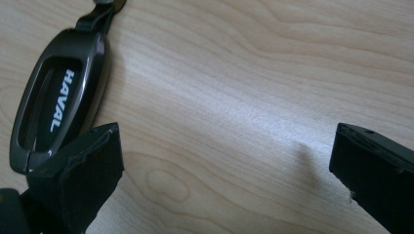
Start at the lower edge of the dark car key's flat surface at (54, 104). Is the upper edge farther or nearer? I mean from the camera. farther
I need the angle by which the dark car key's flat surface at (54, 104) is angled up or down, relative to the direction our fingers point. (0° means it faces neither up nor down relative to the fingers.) up by 32 degrees
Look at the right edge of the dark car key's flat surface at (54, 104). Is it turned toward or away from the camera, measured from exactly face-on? toward the camera
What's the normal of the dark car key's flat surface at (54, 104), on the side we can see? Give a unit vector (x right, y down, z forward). x=-0.17, y=-0.24, z=-0.96
